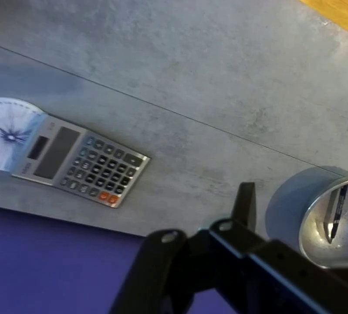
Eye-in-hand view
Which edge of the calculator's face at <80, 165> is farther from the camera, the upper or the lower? lower
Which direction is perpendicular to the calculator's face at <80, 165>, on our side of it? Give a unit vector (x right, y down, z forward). x=0.16, y=0.42, z=-0.89
